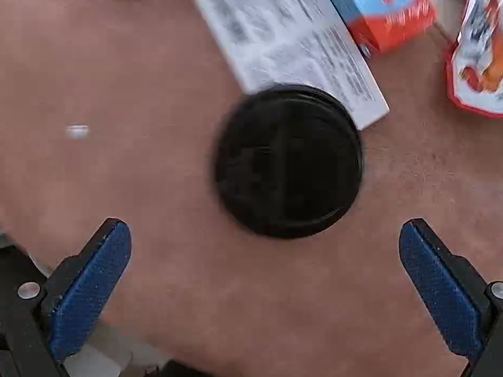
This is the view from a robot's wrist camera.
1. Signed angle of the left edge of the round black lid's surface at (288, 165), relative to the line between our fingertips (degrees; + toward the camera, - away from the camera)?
4
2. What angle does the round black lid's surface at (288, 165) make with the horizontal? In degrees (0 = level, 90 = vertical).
2 degrees
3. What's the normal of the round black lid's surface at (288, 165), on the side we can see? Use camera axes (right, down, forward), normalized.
[0.04, 0.20, -0.98]
